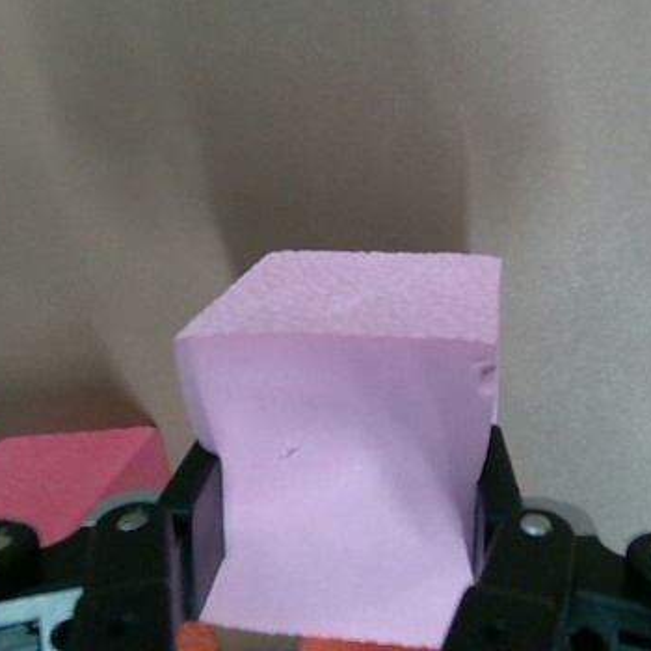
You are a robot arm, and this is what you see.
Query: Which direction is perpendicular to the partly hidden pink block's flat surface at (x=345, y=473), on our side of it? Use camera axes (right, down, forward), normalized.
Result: [-0.21, 0.35, -0.91]
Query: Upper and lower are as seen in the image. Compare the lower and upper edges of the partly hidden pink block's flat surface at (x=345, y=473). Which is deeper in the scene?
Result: Lower.
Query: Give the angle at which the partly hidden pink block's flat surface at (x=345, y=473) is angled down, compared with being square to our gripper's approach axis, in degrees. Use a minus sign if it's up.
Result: 7
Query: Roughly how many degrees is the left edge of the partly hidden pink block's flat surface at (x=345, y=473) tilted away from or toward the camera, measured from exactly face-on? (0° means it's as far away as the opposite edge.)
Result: Away by 12°.
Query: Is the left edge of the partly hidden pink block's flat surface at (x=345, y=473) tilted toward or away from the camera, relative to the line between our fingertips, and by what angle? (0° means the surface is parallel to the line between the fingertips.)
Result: Away by 7°.
